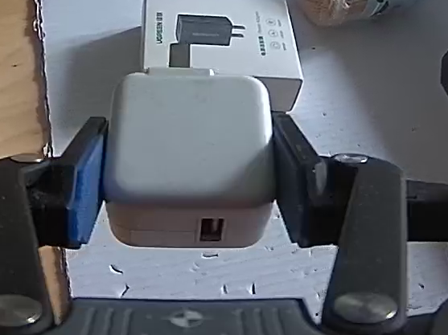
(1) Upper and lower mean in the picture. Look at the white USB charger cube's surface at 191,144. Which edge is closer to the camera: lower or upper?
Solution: lower
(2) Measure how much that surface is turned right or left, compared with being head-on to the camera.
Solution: 0 degrees
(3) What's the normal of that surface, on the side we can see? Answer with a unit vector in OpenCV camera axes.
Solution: (0.05, -0.52, -0.85)
